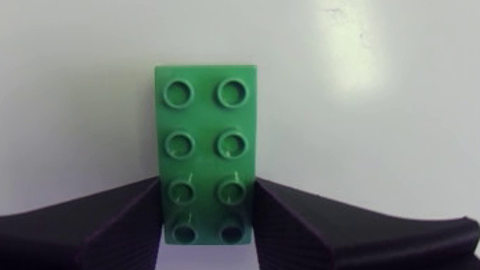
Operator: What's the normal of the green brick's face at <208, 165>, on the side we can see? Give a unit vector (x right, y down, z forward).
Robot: [0.07, 0.18, -0.98]
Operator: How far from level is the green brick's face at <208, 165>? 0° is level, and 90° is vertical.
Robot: 4°
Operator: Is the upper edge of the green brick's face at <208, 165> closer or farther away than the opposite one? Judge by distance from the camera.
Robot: closer
